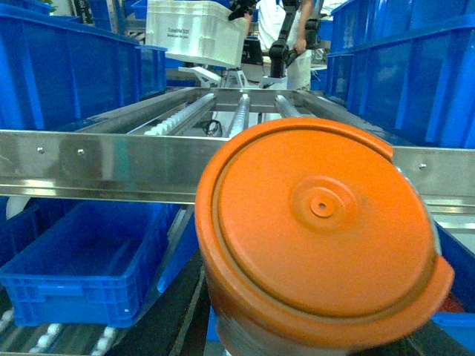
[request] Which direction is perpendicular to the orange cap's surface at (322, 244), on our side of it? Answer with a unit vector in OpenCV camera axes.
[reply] [0.02, -0.18, -0.98]
